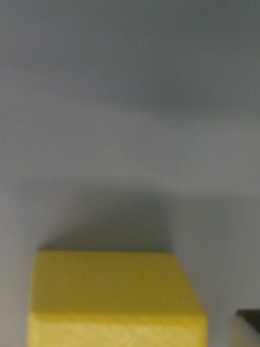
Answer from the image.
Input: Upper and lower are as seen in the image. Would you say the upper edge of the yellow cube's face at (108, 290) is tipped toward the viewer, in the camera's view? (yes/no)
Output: no
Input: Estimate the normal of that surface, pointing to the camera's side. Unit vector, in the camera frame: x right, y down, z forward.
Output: [0.02, -0.97, -0.25]
